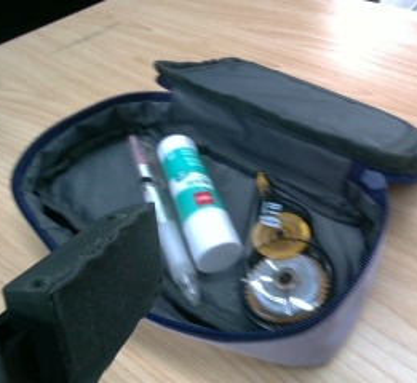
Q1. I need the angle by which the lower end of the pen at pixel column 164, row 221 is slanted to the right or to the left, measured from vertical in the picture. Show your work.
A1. Ends: lower column 195, row 305; upper column 133, row 135
Result: to the right by 20°

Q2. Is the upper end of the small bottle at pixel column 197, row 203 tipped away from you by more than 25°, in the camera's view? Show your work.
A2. Ends: upper column 169, row 136; lower column 224, row 269
Axis, lower to upper (right, down, forward): [-0.30, -0.68, 0.67]
Result: yes

